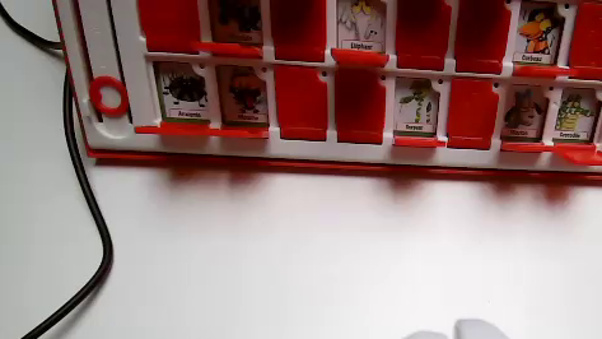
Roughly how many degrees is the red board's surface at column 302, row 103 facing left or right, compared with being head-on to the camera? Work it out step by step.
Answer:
Normal (right, down, forward): x=-0.13, y=0.20, z=-0.97
Result: 7° left
